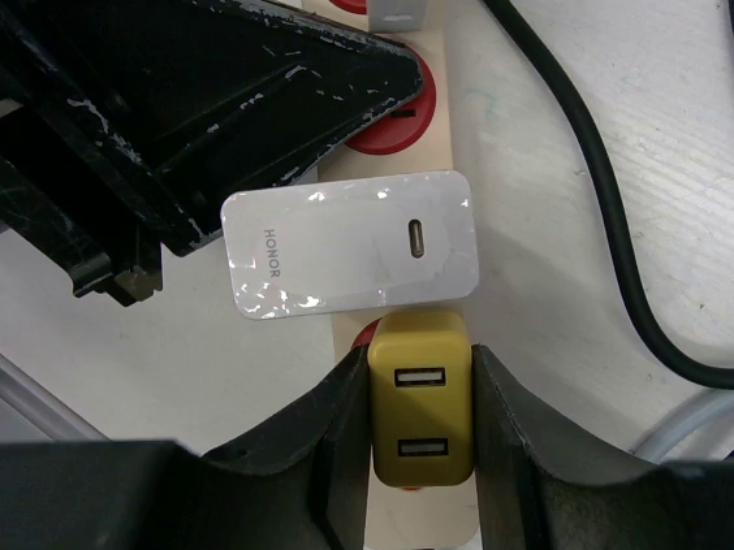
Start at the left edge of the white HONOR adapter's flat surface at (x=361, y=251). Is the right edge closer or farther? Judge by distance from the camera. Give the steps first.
Normal (right, down, forward): (-0.13, 0.10, -0.99)
Result: closer
